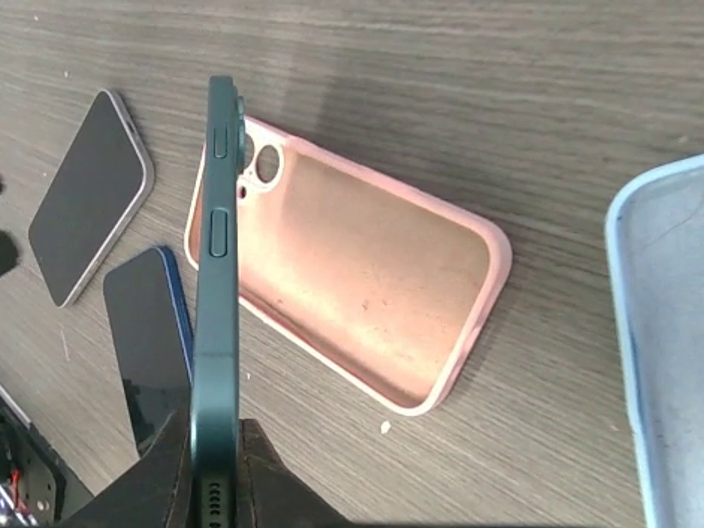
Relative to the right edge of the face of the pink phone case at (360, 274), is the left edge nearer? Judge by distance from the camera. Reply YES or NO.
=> NO
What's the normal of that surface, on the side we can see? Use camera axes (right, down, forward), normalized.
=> x=-0.61, y=0.06, z=-0.79
